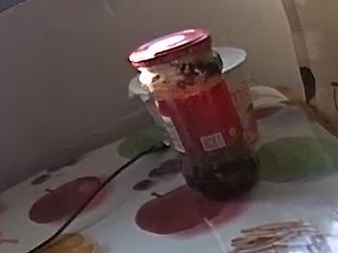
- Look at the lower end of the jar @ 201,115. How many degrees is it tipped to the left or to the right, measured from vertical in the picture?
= To the right by 24 degrees
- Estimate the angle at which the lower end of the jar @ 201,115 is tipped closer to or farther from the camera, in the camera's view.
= Farther from the camera by 20 degrees
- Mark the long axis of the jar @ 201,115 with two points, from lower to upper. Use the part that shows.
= 235,196 and 163,35
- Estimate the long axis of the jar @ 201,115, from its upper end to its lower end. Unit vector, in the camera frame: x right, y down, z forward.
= (0.38, 0.87, 0.33)
